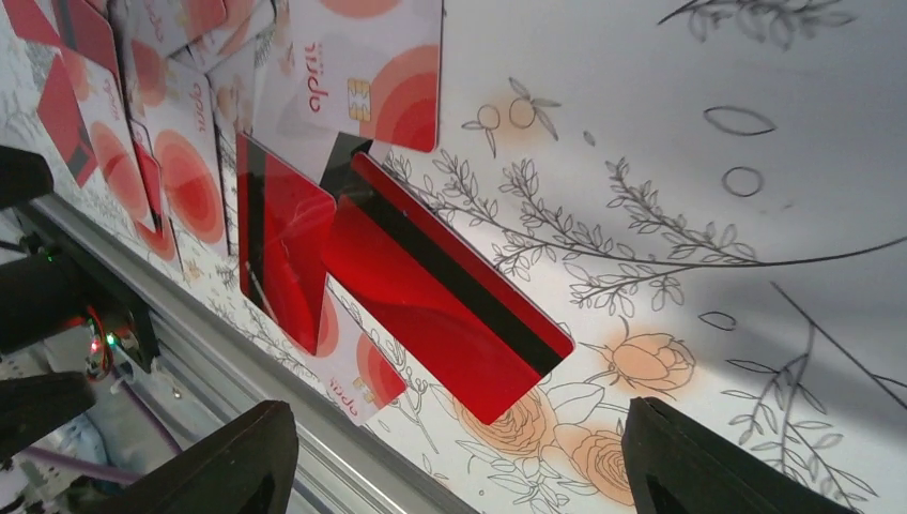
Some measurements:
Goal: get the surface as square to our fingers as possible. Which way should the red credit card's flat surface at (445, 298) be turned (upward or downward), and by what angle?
Turn it 2° up
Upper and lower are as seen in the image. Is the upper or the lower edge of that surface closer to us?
Upper
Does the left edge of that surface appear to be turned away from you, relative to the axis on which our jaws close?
Yes
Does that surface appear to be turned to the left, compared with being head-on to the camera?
Yes
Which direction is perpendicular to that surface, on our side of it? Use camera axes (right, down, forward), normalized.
[-0.56, 0.38, -0.73]
